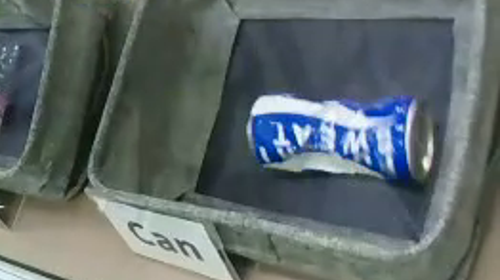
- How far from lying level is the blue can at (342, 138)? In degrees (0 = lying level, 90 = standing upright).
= 2°
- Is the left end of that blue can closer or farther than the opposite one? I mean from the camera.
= farther
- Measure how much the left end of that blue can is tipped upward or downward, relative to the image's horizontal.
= up by 3°
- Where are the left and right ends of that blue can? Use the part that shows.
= (249, 134) and (434, 144)
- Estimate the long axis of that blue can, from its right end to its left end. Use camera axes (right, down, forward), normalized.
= x=-0.86, y=-0.02, z=0.51
